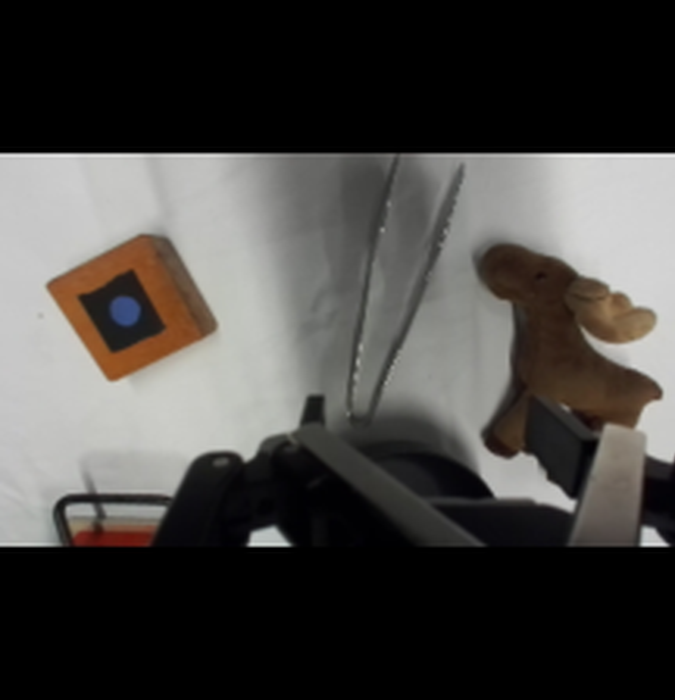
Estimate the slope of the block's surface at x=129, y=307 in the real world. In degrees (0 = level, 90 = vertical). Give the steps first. Normal (right, down, forward): x=0.02, y=0.23, z=-0.97
Up: x=0.01, y=0.21, z=-0.98
Result: 2 degrees.
